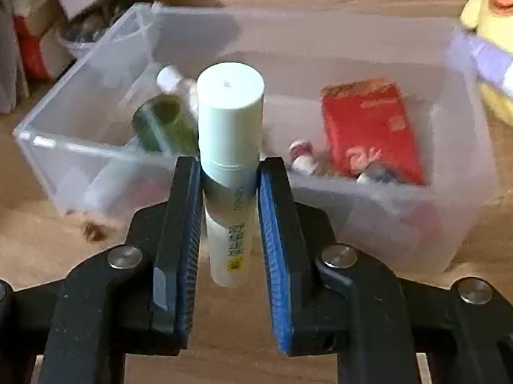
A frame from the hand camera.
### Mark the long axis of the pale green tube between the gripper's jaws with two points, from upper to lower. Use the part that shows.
column 232, row 62 and column 229, row 286

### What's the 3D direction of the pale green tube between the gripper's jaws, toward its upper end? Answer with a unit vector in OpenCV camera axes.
[0.05, -0.63, -0.78]

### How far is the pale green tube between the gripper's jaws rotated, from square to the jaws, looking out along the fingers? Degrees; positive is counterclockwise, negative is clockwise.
0

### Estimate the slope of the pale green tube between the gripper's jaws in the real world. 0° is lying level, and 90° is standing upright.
82°

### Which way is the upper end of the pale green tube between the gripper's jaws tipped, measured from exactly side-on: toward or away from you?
Toward me

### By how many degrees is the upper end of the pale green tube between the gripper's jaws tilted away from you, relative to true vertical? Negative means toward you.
-3

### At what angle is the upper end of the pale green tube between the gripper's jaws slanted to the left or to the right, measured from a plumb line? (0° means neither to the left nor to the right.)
To the right by 7°

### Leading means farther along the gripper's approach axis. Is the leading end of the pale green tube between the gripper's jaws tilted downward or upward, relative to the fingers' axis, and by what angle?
Downward by 71°

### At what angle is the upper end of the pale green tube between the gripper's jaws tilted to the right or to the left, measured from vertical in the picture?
To the right by 1°

